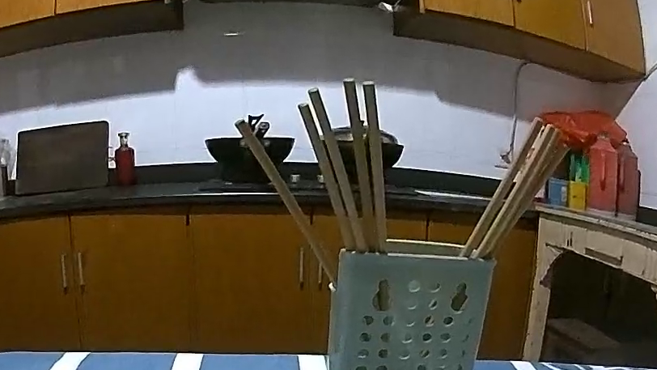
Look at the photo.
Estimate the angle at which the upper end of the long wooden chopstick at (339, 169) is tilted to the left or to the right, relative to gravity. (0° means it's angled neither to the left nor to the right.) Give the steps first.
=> Ends: upper (311, 89); lower (364, 251)
Axis, lower to upper (right, down, forward): (-0.27, -0.85, -0.45)
Up: (0.04, -1.00, -0.03)
Result: 19 degrees left
